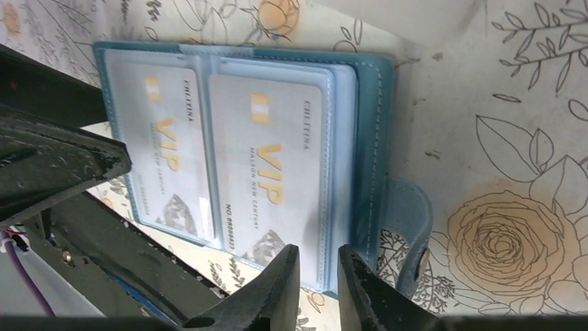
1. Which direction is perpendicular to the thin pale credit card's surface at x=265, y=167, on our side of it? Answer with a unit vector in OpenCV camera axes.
x=-0.55, y=0.29, z=-0.78
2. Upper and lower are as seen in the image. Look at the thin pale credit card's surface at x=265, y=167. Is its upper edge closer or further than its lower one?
closer
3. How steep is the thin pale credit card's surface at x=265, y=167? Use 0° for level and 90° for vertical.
2 deg
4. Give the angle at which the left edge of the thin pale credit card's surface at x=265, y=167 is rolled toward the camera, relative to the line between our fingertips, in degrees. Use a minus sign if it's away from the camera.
-30
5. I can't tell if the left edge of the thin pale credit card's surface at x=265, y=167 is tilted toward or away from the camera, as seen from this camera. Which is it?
away
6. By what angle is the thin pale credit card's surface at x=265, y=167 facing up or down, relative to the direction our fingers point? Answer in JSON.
{"direction": "up", "degrees": 25}
